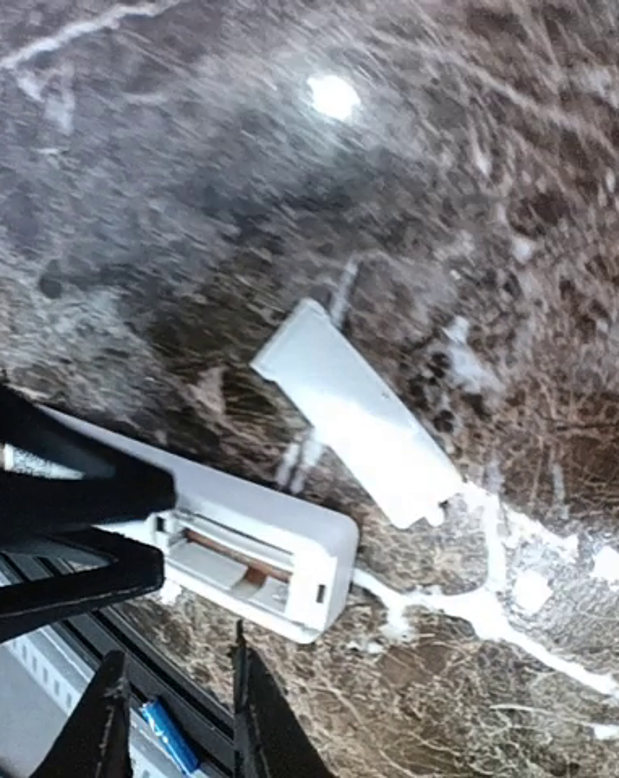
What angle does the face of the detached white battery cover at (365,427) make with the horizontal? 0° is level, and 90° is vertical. 1°
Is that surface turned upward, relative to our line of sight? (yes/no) no
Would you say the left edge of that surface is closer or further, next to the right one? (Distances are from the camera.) further
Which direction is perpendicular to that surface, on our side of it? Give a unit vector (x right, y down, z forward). [-0.45, 0.21, -0.87]
